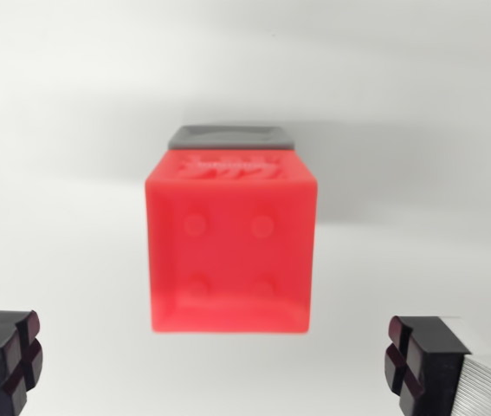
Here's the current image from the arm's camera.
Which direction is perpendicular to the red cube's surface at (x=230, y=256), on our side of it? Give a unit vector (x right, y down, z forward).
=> [0.04, 0.26, -0.96]
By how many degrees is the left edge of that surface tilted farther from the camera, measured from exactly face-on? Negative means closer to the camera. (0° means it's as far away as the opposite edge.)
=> -1
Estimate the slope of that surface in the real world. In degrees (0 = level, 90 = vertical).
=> 1°
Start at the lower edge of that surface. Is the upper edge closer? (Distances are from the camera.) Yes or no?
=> yes
